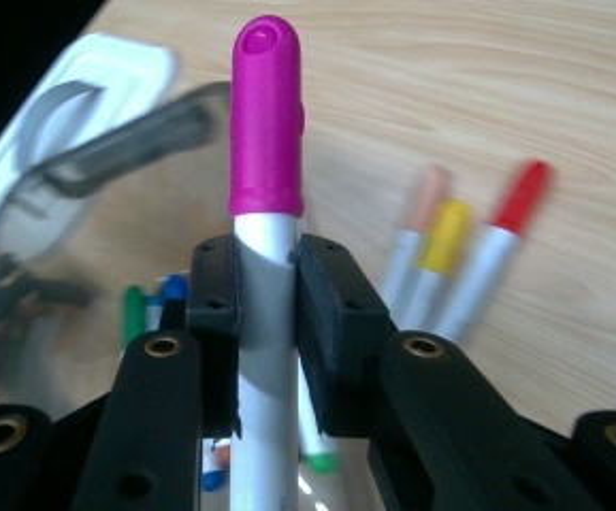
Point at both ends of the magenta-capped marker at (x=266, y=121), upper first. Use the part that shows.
(x=267, y=15) and (x=265, y=216)
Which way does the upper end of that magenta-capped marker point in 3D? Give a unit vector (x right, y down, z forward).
(0.01, -1.00, 0.04)
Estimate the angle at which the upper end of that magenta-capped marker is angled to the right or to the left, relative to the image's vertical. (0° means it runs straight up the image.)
1° right
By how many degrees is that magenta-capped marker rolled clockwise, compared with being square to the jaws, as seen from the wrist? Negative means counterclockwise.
1
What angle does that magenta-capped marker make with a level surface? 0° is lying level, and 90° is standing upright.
19°
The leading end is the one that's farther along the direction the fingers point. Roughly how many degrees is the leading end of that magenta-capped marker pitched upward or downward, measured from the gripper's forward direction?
70° up
